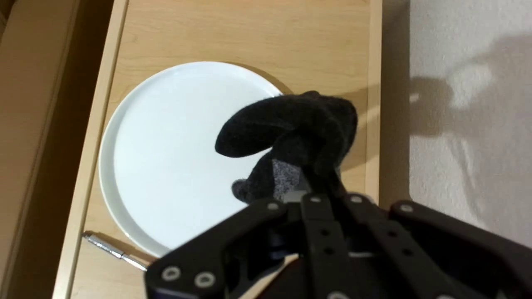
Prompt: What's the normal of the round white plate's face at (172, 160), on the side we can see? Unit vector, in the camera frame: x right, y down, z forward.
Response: [0.06, -0.18, -0.98]

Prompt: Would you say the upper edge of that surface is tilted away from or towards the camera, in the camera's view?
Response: away

